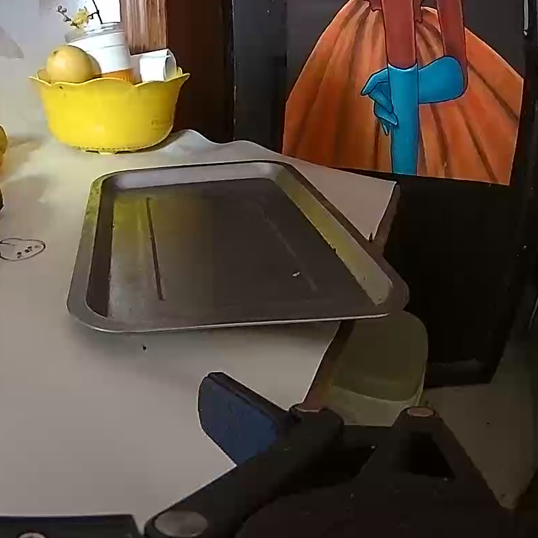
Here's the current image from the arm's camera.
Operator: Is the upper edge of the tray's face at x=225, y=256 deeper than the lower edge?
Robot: Yep.
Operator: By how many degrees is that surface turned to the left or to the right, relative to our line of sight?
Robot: To the right by 3 degrees.
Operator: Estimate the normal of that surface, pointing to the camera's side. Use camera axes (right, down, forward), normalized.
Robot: (0.06, -0.89, -0.45)
